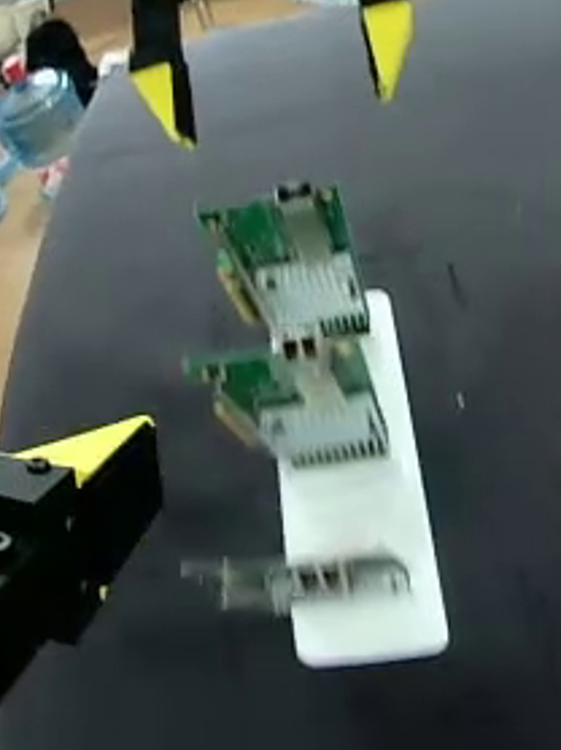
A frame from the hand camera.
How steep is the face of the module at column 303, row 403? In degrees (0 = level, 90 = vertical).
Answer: 88°
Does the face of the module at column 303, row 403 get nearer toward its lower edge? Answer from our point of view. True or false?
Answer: false
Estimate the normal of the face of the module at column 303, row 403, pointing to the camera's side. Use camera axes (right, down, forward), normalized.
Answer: x=0.04, y=0.88, z=-0.48
